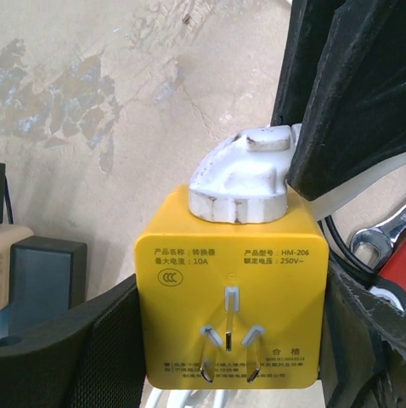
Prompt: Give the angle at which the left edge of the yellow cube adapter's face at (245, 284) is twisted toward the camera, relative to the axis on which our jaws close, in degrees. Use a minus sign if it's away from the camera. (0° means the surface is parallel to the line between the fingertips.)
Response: 2

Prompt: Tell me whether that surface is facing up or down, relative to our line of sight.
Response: Down.

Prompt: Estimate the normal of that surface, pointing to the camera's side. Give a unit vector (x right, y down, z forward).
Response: [-0.11, 0.28, -0.95]

